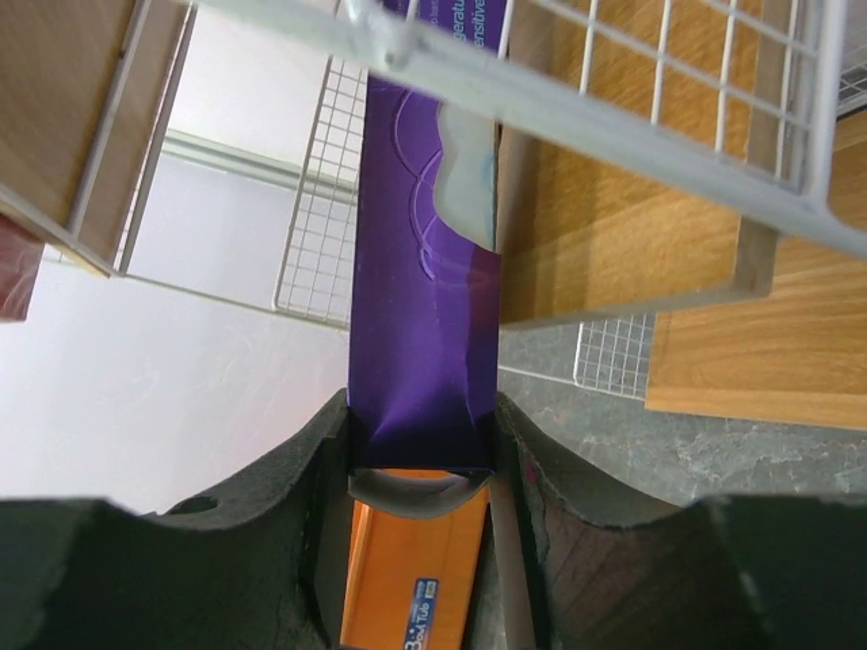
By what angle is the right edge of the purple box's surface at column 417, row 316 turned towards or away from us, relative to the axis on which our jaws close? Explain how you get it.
Normal (right, down, forward): x=0.04, y=-0.16, z=-0.99
Line between the fingertips: x=1.00, y=-0.01, z=0.01
Result: 2 deg away
